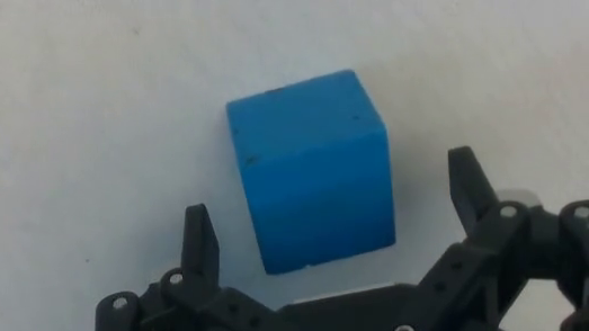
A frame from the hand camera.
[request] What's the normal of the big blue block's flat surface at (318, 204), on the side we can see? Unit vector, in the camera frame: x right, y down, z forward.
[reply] (0.15, 0.48, -0.86)
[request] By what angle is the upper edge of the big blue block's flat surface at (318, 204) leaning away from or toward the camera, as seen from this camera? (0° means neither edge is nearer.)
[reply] Toward the camera by 32 degrees
